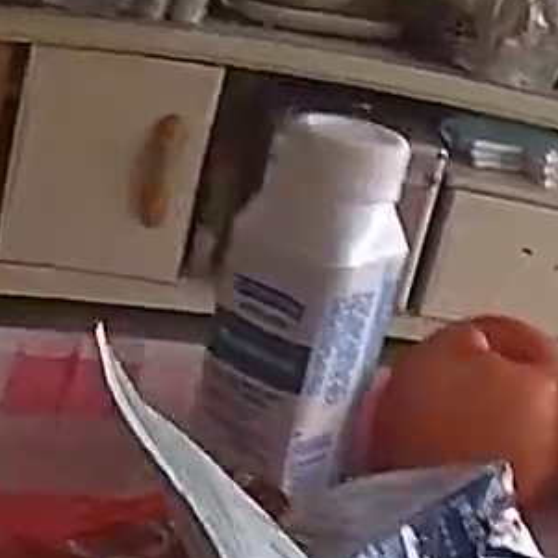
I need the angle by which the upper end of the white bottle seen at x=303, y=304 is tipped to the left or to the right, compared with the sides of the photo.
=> to the right by 15°
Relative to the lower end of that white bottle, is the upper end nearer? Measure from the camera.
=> yep
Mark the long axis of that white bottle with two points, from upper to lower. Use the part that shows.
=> x=355, y=119 and x=257, y=492
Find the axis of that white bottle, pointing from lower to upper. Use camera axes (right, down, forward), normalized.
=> [0.22, -0.94, -0.28]
